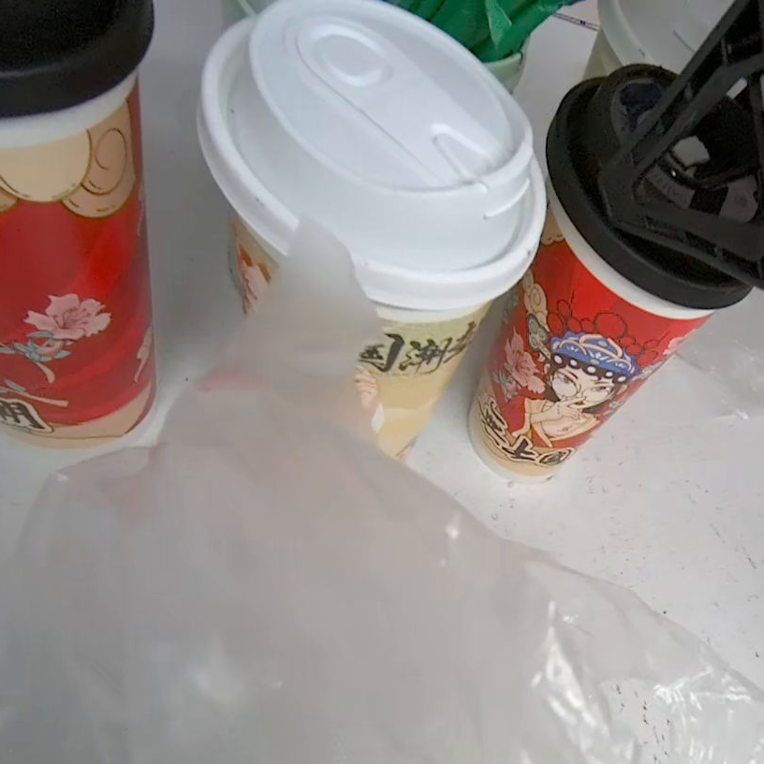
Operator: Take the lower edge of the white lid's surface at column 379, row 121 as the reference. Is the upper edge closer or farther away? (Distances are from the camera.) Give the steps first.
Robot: Normal (right, down, forward): x=0.19, y=-0.56, z=-0.81
Result: Farther away
